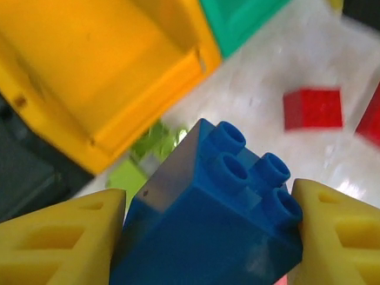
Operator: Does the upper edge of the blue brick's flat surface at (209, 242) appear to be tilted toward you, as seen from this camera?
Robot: yes
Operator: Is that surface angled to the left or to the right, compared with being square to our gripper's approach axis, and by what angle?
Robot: 0 degrees
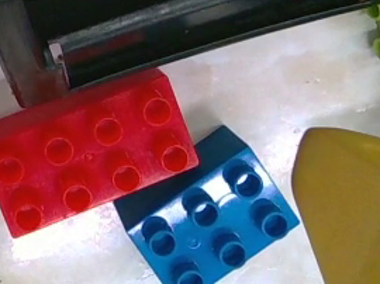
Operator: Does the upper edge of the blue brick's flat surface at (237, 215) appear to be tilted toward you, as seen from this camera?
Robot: yes
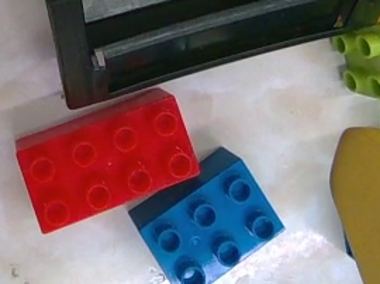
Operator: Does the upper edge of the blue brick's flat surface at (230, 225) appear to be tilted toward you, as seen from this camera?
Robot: yes
